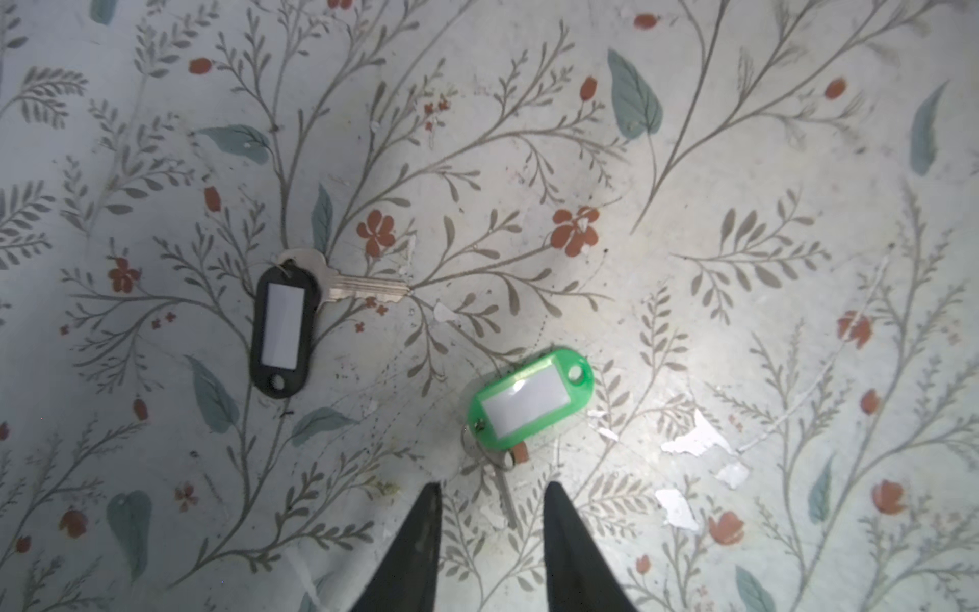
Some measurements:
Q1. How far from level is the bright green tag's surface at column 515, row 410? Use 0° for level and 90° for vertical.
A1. 3°.

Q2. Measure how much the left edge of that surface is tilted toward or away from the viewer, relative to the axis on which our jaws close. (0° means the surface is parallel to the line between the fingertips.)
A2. Away by 5°.

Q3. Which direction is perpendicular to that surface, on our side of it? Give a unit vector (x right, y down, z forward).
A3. x=-0.08, y=0.05, z=-1.00

